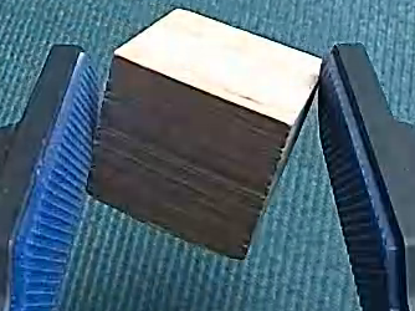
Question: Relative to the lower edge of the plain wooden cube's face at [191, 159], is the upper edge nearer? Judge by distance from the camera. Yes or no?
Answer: yes

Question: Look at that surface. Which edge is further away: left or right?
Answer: left

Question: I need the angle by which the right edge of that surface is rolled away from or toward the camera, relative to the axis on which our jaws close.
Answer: toward by 21 degrees

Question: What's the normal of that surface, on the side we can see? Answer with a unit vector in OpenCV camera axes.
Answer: (-0.36, 0.46, -0.81)

